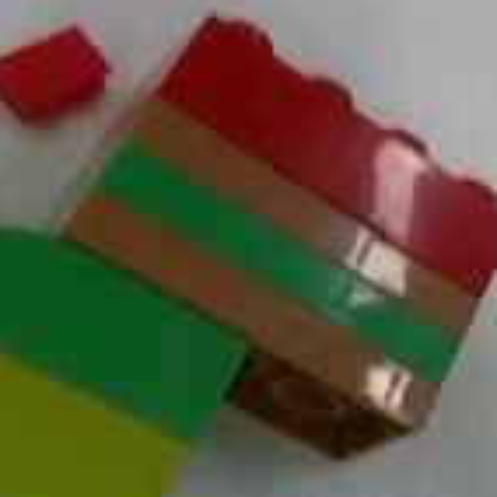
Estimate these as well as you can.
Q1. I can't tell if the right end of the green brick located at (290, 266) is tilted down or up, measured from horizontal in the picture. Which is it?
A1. down

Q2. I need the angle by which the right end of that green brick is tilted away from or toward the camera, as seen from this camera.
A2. away from the camera by 12°

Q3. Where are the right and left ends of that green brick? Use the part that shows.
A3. (455, 362) and (109, 160)

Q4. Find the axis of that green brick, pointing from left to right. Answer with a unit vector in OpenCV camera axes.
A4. x=0.83, y=0.53, z=0.17

